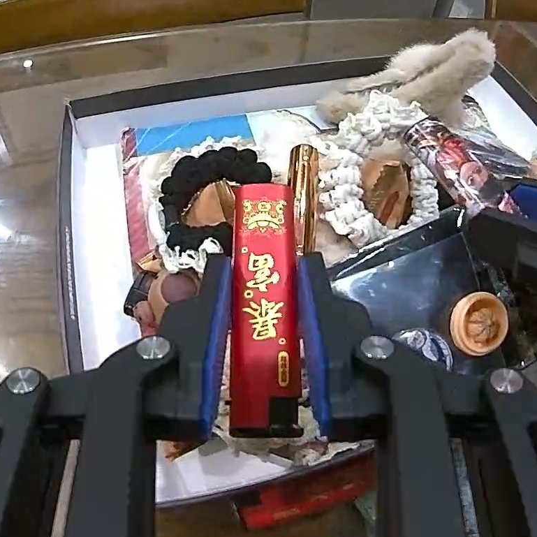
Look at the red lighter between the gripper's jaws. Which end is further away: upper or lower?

upper

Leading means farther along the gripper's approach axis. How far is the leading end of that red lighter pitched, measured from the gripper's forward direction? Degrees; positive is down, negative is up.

-37

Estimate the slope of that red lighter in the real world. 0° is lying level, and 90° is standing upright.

5°

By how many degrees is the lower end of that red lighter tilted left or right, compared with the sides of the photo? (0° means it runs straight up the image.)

0°

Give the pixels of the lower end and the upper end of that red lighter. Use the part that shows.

[265, 437] and [264, 184]

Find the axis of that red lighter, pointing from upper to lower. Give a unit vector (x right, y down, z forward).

(0.01, 0.93, -0.38)

